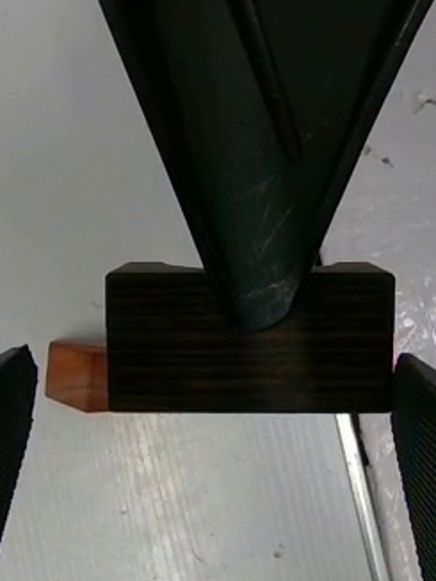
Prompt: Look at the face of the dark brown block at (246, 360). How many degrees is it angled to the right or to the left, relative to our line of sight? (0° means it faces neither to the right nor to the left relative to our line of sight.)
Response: 1 degree to the left

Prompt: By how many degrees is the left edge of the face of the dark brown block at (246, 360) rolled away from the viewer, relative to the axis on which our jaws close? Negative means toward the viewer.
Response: 2

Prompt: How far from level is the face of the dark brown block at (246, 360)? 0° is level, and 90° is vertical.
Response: 9 degrees

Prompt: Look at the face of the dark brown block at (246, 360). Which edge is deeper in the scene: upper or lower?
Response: The lower edge

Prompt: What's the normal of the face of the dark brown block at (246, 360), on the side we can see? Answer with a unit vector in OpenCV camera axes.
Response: x=-0.06, y=0.16, z=-0.99

